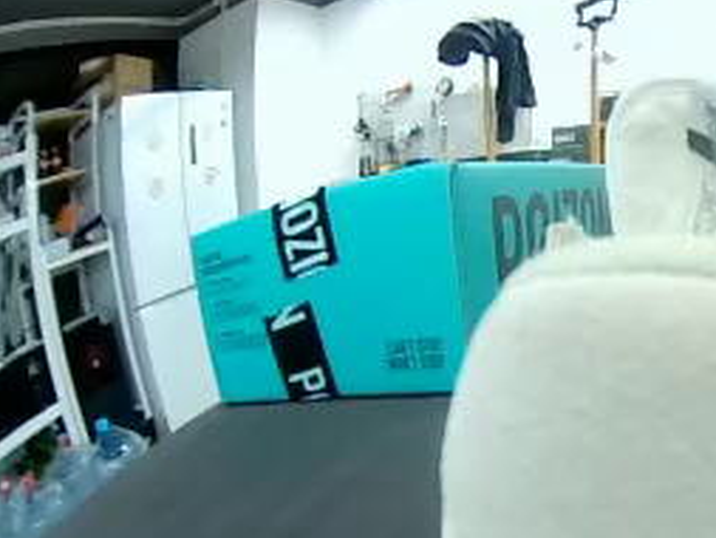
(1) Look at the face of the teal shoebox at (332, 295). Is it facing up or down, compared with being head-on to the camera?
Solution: down
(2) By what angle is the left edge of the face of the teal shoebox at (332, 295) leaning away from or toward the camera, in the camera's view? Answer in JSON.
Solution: {"direction": "away", "degrees": 40}
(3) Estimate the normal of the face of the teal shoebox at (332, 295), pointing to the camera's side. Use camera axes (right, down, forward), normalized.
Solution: x=-0.60, y=0.18, z=-0.78
